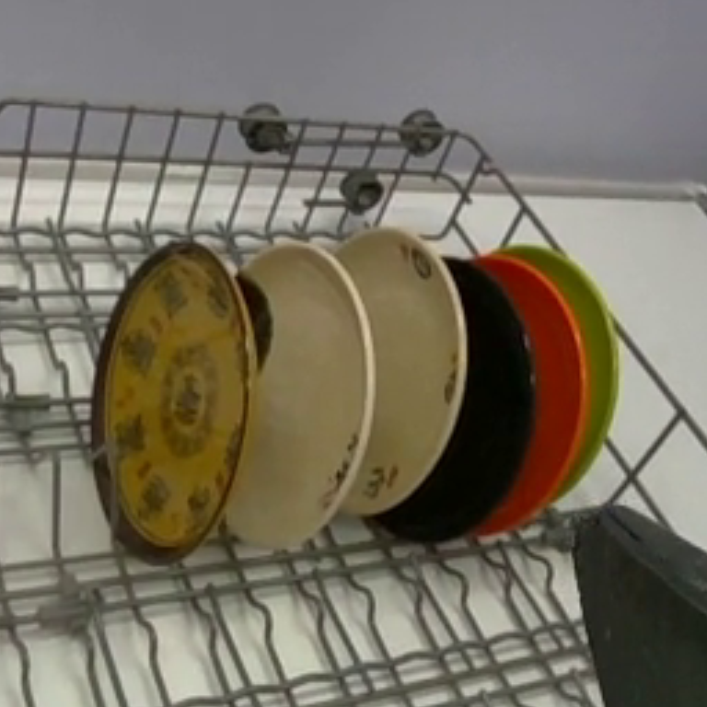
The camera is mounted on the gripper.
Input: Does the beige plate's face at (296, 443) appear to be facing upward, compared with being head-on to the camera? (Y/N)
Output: Y
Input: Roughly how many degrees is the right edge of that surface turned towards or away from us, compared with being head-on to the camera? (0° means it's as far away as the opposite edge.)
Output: Towards by 49°.
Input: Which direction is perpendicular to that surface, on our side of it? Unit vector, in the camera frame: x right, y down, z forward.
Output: x=-0.71, y=-0.21, z=-0.67
